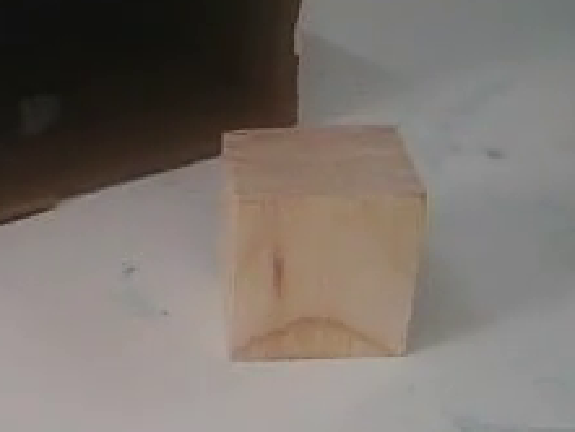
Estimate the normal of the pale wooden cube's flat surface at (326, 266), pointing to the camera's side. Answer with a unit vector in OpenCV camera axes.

x=0.24, y=0.45, z=-0.86

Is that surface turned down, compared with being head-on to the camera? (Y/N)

Y

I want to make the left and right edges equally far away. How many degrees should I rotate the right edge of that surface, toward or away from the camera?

turn it 18° toward the camera

